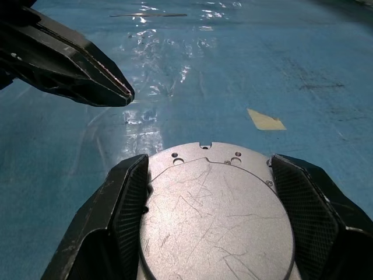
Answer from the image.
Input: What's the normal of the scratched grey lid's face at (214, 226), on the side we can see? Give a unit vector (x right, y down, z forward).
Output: (-0.02, -0.75, -0.66)
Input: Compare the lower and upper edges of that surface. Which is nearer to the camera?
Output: Lower.
